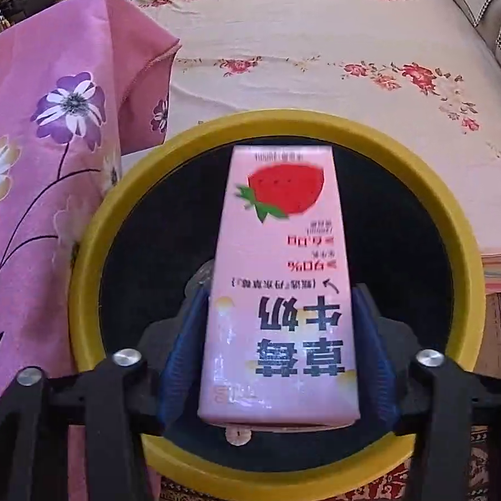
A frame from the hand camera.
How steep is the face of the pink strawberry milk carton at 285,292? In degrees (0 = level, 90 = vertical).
11°
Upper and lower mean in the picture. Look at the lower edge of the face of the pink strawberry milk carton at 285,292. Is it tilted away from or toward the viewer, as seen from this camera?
toward
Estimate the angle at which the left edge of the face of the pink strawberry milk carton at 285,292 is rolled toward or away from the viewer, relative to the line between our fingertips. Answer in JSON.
{"direction": "none", "degrees": 0}
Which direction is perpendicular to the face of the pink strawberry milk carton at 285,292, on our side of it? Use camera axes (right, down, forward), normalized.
x=-0.06, y=-0.58, z=-0.81
